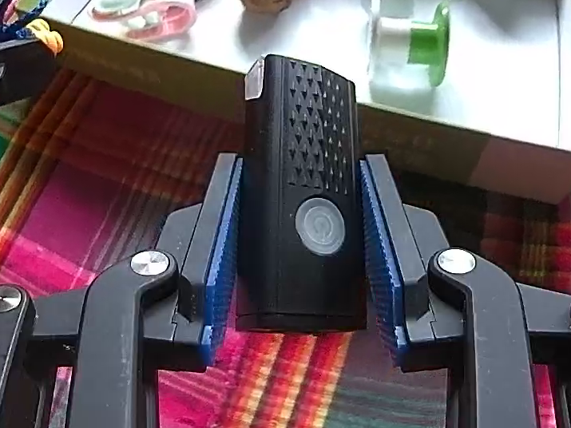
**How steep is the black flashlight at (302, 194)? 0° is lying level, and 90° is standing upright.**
10 deg

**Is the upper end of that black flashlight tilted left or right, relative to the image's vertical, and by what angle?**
Left by 2 deg

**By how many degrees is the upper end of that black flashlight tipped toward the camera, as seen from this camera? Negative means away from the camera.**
-18

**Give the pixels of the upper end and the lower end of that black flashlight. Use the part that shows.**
(298, 53) and (306, 333)

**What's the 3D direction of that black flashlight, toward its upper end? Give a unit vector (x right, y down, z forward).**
[-0.01, -0.97, 0.24]

